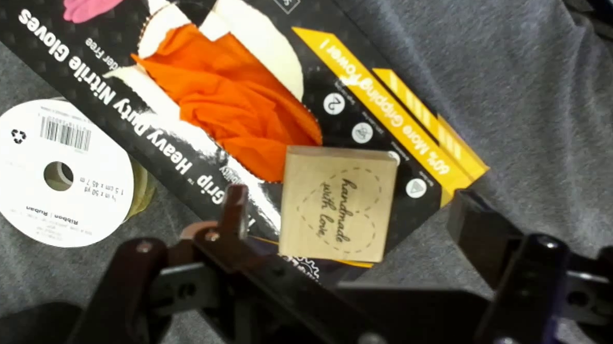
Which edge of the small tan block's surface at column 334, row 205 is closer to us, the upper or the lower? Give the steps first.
Normal (right, down, forward): [0.05, 0.28, -0.96]
Result: upper
